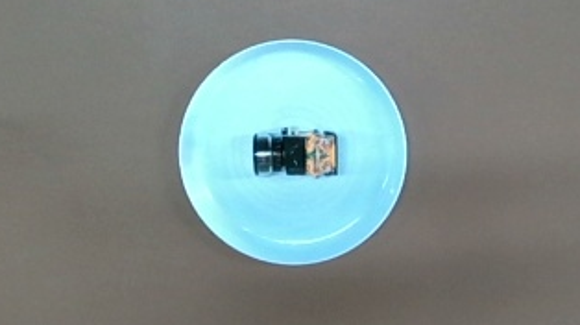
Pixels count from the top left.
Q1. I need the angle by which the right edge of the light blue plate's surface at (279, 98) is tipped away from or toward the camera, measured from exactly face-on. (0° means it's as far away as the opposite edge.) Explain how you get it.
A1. Normal (right, down, forward): [-0.07, 0.16, -0.98]
Result: 5 deg toward the camera

